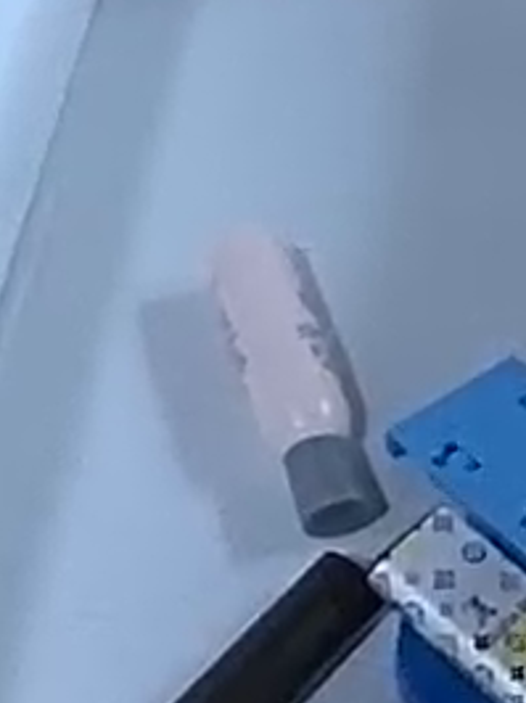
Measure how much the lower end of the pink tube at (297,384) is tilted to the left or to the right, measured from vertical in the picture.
right by 21°

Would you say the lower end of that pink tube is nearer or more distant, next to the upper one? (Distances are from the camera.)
nearer

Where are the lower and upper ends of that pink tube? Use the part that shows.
(356,536) and (239,231)

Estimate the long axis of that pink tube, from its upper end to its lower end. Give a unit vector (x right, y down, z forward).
x=0.30, y=0.81, z=-0.49

